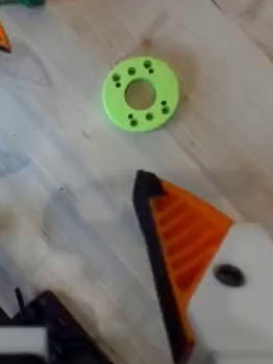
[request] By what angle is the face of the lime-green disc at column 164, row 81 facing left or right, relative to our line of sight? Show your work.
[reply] Normal (right, down, forward): [0.07, 0.00, -1.00]
Result: right by 7 degrees
